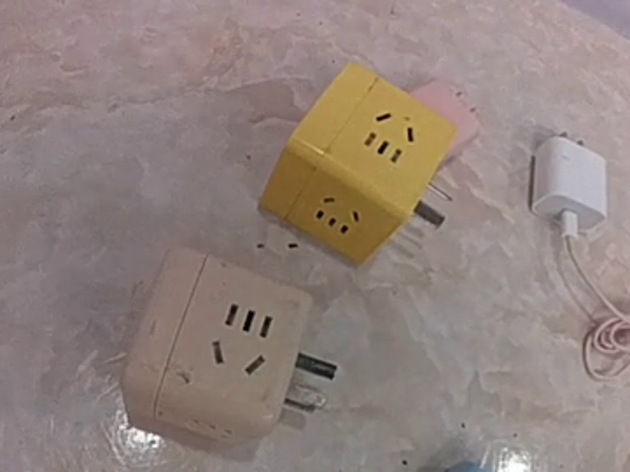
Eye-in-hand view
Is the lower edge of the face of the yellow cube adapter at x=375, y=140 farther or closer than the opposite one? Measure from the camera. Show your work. Normal (right, down, forward): [0.26, -0.39, -0.88]
Result: closer
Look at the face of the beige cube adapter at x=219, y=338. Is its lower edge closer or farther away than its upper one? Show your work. Normal (right, down, forward): [0.28, -0.39, -0.88]
Result: closer
